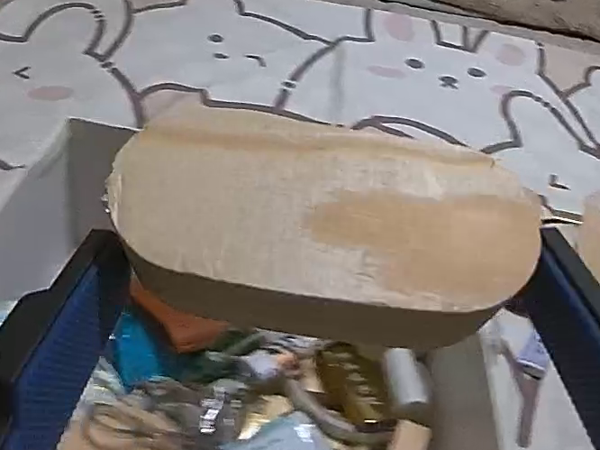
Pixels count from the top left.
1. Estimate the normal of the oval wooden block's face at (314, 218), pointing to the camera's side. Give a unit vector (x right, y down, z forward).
(0.06, -0.40, -0.92)
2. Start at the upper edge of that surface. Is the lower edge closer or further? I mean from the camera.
closer
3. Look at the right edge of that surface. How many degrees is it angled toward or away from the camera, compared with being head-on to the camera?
5° away
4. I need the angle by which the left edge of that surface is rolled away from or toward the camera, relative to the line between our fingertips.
4° toward
